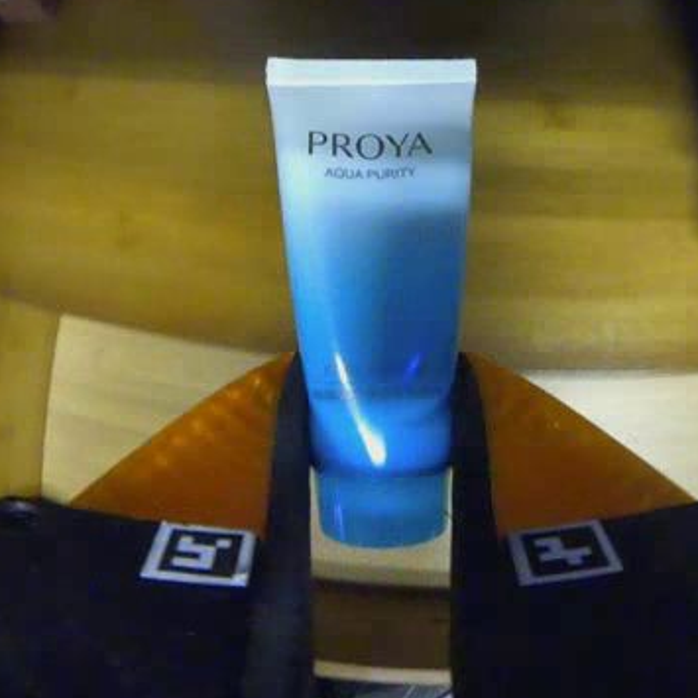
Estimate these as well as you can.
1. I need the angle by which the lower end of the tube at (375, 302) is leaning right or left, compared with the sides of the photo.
3° right.
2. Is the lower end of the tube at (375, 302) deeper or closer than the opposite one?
Deeper.
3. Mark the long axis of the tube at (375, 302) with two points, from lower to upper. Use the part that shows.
(387, 546) and (364, 55)
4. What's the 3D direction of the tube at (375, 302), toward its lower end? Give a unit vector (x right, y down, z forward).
(0.05, 0.81, 0.58)
